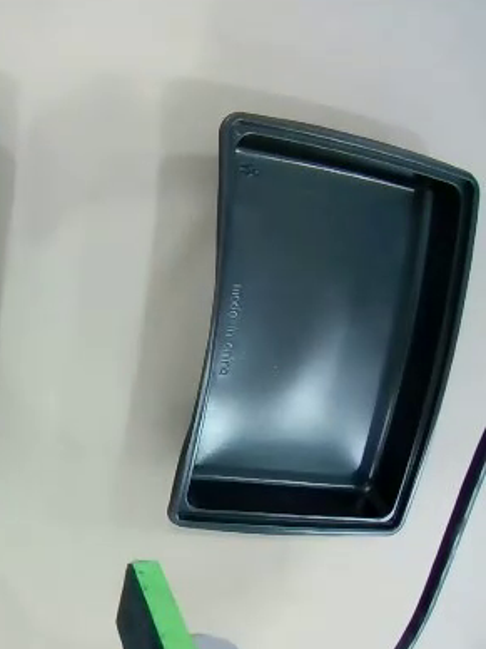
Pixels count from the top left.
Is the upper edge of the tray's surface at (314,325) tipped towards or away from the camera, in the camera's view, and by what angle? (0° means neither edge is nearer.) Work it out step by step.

Normal (right, down, forward): x=0.28, y=0.25, z=-0.92
Result: Towards the camera by 16°.

